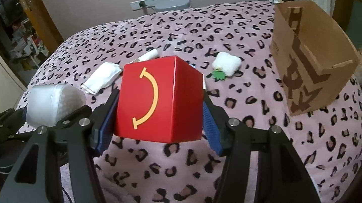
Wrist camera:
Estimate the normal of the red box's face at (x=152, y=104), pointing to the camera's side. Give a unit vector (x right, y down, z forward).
[-0.34, -0.13, -0.93]

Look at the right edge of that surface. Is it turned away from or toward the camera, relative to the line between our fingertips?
toward

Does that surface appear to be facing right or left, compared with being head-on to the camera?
left

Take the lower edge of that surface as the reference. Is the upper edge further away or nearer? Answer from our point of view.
further away

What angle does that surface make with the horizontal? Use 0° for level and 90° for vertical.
26 deg

